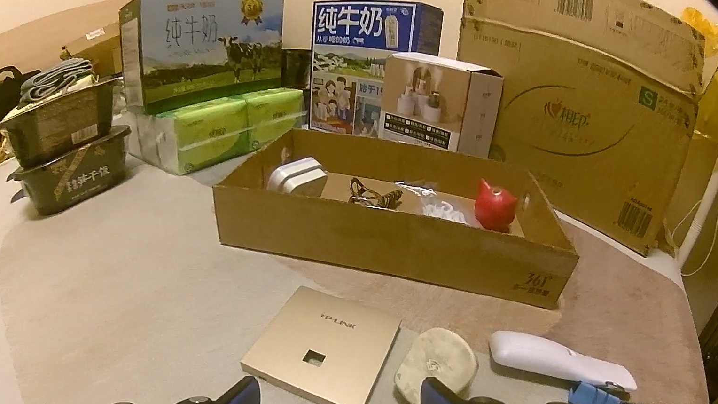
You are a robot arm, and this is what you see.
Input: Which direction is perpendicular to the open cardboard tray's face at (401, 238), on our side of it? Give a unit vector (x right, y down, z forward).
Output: [-0.18, 0.44, -0.88]
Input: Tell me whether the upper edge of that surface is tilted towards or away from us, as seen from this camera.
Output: towards us
